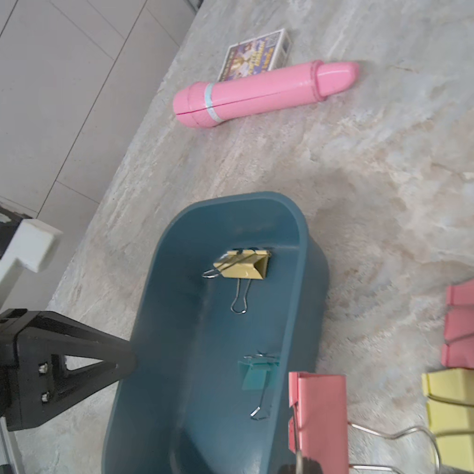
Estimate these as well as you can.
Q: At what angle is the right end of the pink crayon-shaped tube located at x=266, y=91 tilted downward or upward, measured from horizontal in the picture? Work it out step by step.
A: Ends: right x=359, y=72; left x=174, y=111
Result: 12° up.
